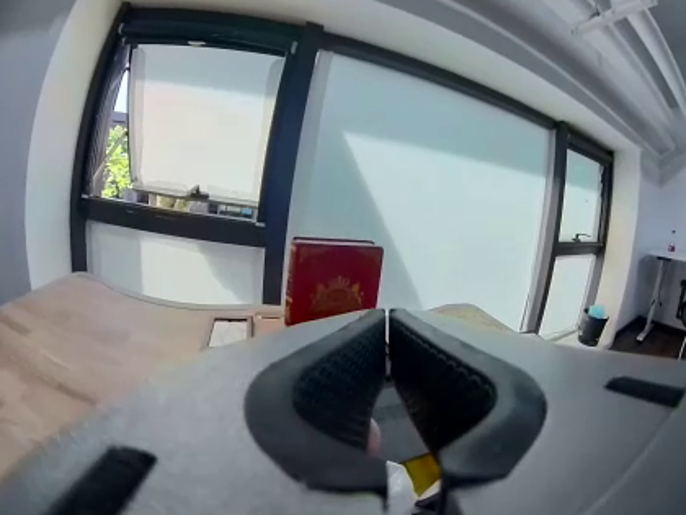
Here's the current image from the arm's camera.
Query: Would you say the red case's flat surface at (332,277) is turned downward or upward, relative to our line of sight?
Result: down
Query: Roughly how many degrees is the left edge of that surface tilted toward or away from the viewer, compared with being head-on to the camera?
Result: 14° toward
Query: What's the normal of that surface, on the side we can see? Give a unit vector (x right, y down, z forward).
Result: x=0.26, y=0.31, z=-0.92
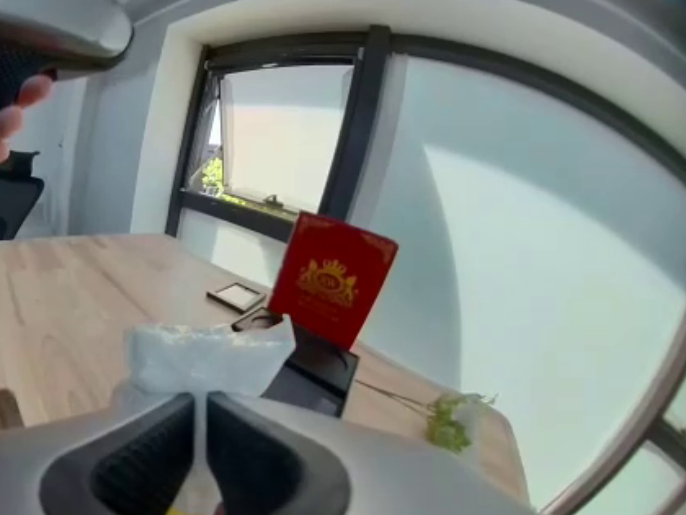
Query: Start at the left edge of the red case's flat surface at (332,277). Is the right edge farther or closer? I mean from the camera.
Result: closer
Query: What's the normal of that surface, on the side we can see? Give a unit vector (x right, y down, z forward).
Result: x=-0.12, y=0.13, z=-0.98
